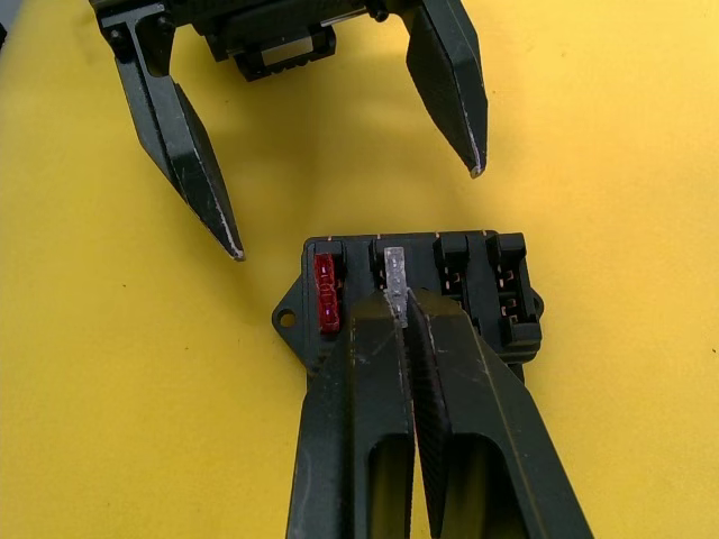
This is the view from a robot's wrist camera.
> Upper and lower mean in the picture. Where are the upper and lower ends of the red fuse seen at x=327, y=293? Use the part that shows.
x=323, y=253 and x=330, y=333
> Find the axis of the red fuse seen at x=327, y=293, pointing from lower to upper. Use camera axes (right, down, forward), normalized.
x=-0.11, y=-0.94, z=0.32
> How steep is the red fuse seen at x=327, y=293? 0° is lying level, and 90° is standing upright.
1 degree
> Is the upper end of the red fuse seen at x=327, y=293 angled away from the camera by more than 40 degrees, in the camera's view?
Nope
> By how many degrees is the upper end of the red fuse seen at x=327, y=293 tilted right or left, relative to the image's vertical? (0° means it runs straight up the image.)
5 degrees left
